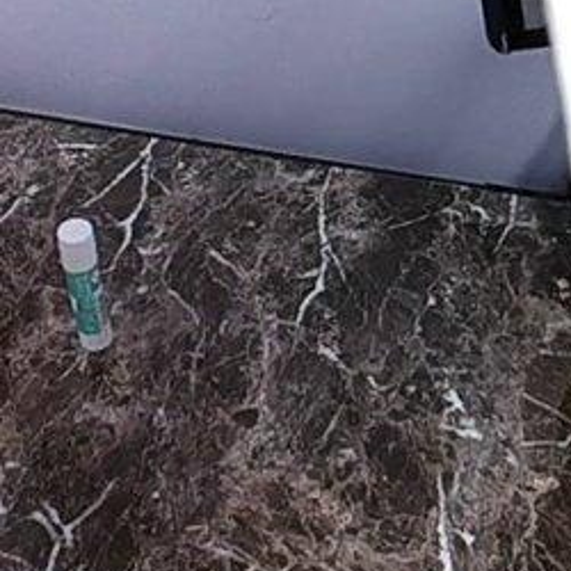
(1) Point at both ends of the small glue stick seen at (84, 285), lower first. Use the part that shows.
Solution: (99, 351) and (72, 218)
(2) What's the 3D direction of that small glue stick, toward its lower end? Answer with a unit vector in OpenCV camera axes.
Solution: [0.01, 0.77, 0.64]
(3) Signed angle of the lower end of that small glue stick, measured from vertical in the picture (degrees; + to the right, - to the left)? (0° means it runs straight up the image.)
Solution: 11
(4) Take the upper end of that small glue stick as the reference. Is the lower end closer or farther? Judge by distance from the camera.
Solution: farther
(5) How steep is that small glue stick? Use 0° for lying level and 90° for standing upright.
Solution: 89 degrees
